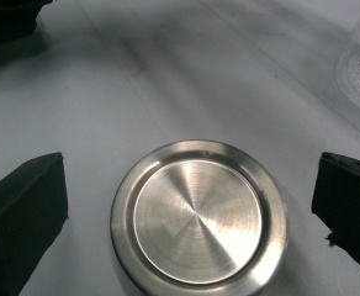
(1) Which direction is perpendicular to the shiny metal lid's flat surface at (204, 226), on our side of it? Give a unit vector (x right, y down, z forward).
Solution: [-0.09, -0.53, -0.84]
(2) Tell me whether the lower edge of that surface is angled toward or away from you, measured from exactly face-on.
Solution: Toward
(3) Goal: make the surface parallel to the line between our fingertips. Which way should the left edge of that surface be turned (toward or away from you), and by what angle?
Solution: Turn it 8° toward me
